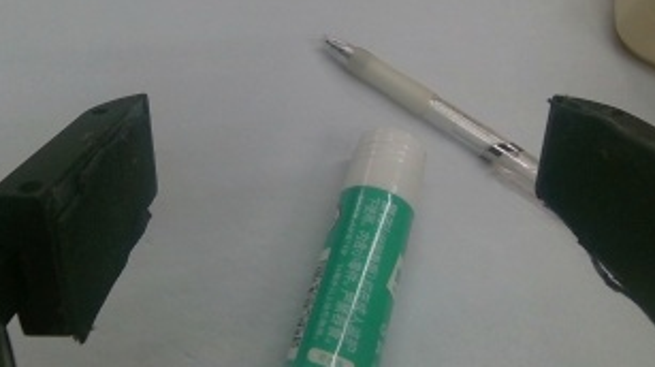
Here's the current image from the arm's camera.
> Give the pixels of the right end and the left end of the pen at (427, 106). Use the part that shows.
(543, 181) and (324, 39)
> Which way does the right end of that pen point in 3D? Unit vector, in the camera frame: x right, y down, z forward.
(0.82, 0.57, -0.02)
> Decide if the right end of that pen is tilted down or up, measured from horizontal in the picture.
down
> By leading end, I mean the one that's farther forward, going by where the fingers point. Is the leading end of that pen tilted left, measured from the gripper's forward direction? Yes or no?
yes
